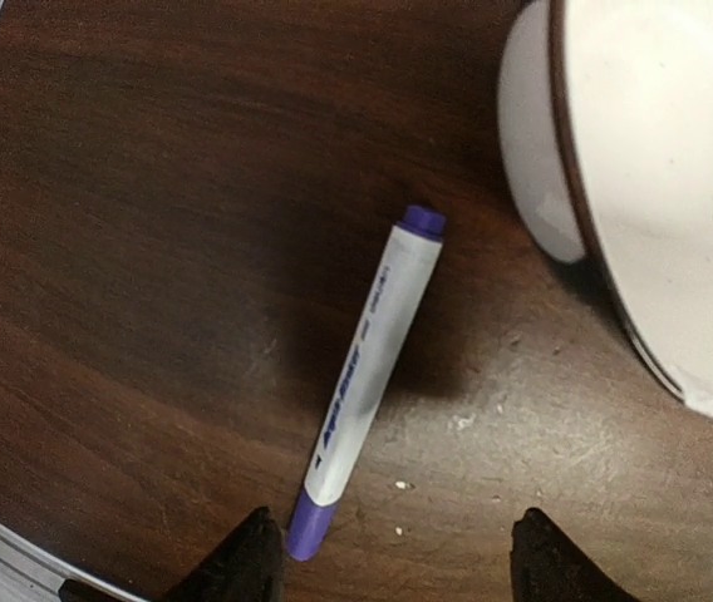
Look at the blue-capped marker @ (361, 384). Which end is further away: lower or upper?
lower

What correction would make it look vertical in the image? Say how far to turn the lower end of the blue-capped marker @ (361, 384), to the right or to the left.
turn it right by 20 degrees

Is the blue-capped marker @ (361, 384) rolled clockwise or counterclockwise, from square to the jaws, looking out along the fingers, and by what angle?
CW by 20 degrees

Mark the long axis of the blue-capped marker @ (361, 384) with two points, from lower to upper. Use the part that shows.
(296, 559) and (427, 209)

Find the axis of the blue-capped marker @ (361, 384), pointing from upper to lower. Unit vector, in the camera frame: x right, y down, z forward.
x=-0.32, y=0.92, z=0.22

